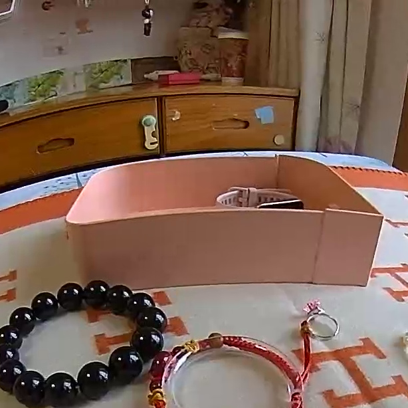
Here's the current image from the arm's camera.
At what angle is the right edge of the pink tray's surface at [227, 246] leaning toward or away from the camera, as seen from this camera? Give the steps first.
Normal (right, down, forward): [0.06, 0.34, -0.94]
Result: 6 degrees away from the camera.
